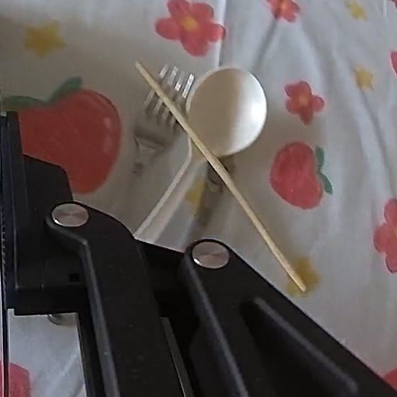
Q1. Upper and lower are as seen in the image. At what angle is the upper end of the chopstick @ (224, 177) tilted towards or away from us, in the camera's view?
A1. 4 degrees towards

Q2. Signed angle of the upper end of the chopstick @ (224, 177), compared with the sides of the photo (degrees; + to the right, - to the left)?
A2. -36

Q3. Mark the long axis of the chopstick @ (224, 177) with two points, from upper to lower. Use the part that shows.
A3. (136, 62) and (304, 293)

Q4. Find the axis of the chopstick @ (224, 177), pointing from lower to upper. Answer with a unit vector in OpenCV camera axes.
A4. (-0.59, -0.80, -0.06)

